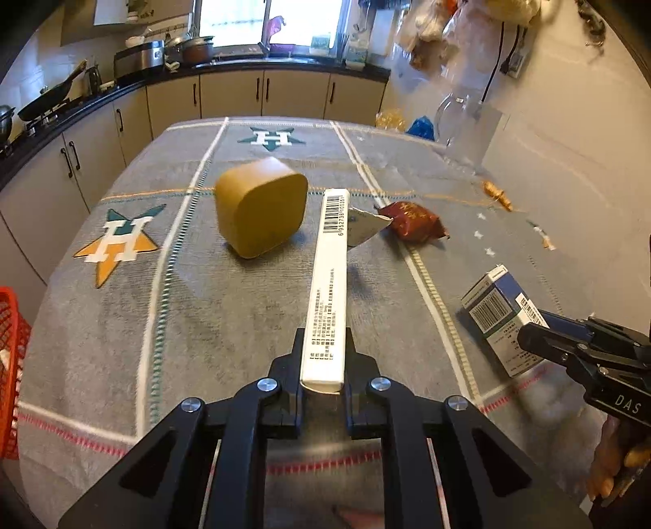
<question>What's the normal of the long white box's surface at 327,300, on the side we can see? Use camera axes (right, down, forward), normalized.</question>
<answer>x=-0.08, y=-0.66, z=-0.75</answer>
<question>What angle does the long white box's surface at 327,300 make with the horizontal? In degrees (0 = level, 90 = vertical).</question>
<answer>14°</answer>
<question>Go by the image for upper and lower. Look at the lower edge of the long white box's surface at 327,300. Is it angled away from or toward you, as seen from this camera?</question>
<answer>Toward</answer>
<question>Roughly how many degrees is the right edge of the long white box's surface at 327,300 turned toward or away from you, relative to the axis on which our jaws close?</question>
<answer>Toward by 6°</answer>
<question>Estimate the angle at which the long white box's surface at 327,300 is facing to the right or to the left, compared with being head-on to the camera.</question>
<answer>Left by 5°</answer>
